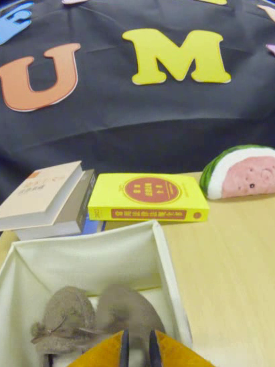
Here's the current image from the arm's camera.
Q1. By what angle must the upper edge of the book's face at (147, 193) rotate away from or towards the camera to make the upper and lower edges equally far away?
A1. turn it towards the camera by 58°

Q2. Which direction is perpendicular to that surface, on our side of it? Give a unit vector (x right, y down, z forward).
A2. [0.03, -0.88, -0.48]

